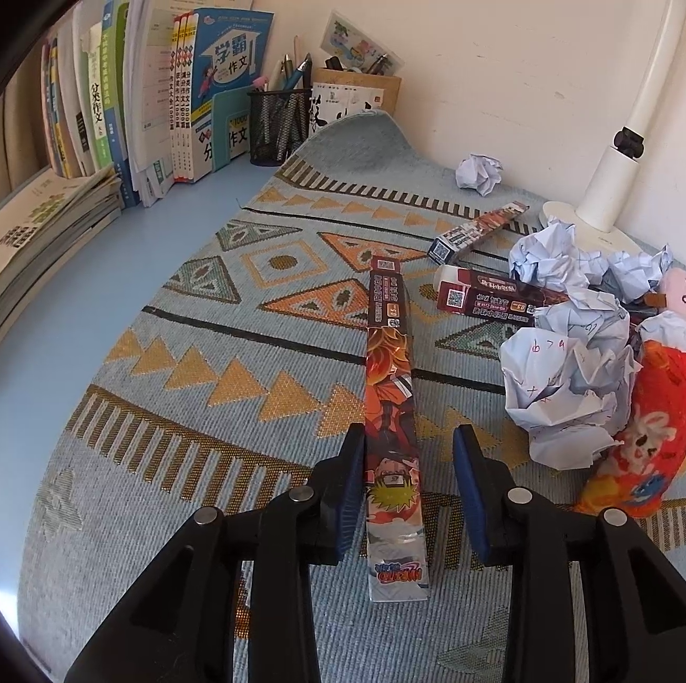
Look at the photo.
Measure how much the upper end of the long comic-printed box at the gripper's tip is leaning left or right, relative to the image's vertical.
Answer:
2 deg left
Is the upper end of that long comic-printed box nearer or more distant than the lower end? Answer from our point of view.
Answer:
more distant
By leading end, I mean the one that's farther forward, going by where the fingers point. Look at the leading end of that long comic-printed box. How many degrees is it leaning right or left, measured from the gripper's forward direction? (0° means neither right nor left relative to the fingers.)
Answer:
3 deg left
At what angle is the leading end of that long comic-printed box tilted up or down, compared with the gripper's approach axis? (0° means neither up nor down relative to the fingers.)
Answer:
33 deg up
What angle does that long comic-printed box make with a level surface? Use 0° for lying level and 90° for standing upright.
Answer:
2 deg
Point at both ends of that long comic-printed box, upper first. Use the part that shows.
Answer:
[387, 256] and [397, 601]
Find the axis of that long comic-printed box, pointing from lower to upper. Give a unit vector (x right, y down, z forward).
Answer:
x=0.08, y=-0.73, z=0.68
